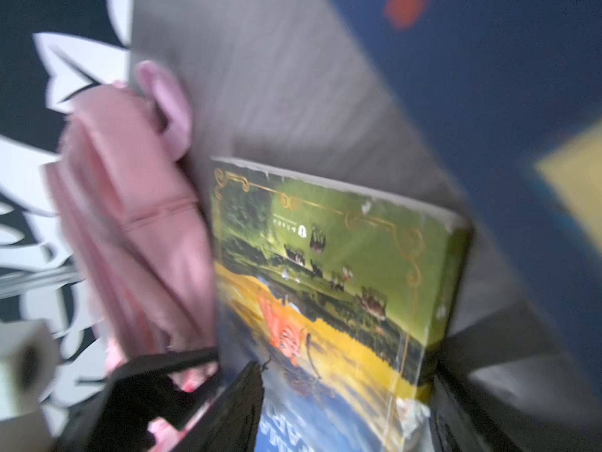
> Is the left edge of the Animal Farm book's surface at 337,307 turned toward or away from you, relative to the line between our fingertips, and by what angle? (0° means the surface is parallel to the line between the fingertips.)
away from me by 40 deg
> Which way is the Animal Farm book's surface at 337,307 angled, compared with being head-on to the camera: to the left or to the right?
to the left
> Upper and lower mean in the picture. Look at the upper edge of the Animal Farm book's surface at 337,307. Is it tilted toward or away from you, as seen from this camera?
toward me
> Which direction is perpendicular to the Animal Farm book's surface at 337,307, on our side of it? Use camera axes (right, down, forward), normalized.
x=-0.76, y=0.15, z=-0.63
